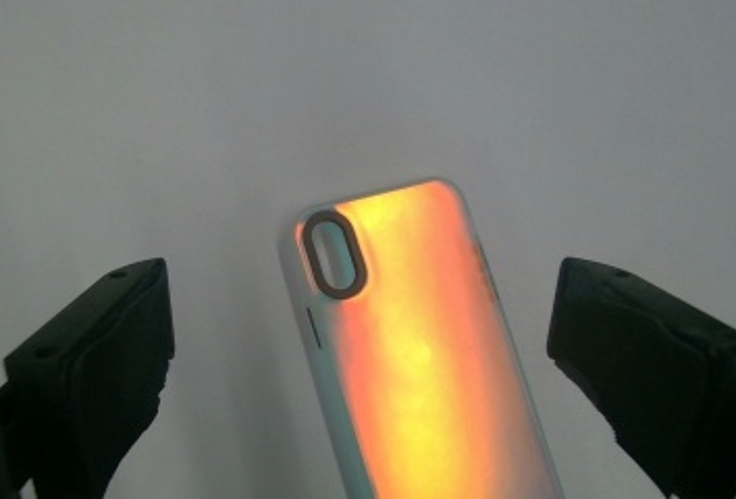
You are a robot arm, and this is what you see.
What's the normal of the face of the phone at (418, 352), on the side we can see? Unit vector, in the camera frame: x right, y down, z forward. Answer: [0.34, -0.17, -0.92]
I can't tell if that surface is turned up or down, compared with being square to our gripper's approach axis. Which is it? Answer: Up.
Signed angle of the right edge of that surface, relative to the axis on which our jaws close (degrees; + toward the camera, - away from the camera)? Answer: -13
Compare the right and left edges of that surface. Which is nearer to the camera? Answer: The left edge.
